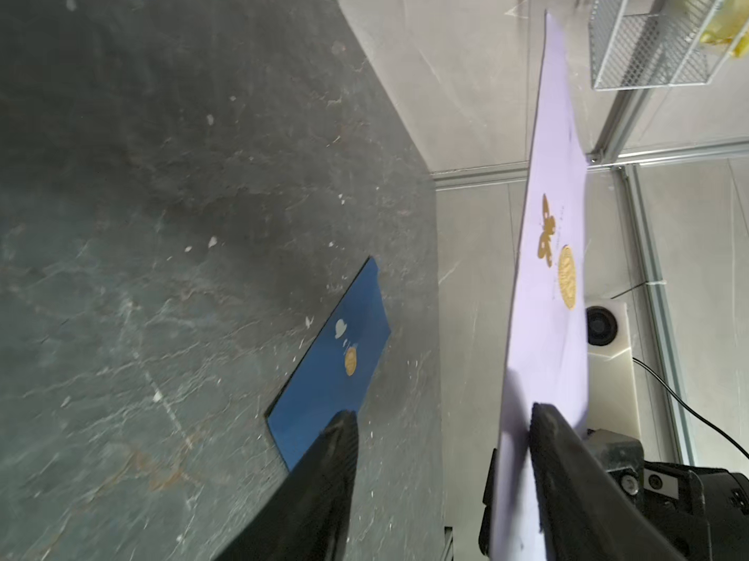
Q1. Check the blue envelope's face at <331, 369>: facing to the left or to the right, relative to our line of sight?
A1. Right

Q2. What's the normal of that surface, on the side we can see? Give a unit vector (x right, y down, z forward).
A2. (0.92, -0.08, -0.39)

